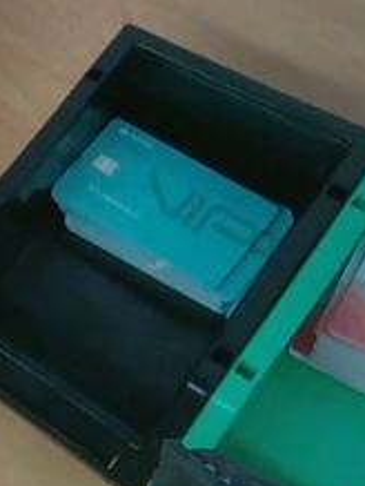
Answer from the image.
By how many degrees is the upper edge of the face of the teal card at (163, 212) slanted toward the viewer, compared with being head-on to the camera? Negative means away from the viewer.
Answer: -24
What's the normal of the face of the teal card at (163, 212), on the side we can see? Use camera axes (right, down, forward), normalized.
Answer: (0.15, -0.37, -0.92)
